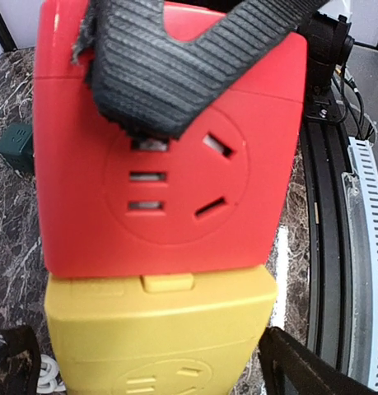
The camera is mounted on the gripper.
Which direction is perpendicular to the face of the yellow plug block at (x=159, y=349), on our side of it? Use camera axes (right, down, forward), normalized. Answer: x=0.28, y=0.36, z=-0.89
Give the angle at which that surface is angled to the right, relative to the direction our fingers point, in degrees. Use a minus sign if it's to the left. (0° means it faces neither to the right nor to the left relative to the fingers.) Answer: 9
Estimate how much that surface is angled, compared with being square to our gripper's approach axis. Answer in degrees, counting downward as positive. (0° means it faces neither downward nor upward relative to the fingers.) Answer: -2
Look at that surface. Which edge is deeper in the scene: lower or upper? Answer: the lower edge
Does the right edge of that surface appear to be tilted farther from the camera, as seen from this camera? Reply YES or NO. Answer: YES
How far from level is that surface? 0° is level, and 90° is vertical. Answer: 53°
